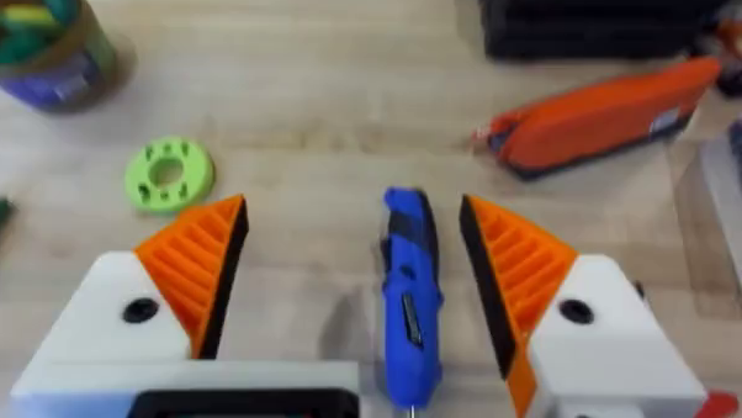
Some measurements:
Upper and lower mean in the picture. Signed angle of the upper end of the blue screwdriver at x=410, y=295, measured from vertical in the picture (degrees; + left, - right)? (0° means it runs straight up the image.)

2

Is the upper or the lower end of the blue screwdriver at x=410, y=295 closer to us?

Lower.

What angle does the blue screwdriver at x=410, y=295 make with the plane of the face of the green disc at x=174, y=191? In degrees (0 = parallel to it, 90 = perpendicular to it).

2 degrees.

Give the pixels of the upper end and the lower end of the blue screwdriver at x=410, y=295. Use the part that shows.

x=406, y=187 and x=415, y=416

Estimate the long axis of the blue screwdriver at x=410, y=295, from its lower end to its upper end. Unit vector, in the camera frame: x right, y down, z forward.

(0.00, -0.92, 0.40)

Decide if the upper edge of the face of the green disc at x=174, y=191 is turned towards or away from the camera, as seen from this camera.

Away.

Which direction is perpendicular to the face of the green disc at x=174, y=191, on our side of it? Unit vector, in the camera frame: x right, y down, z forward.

(-0.01, -0.37, -0.93)

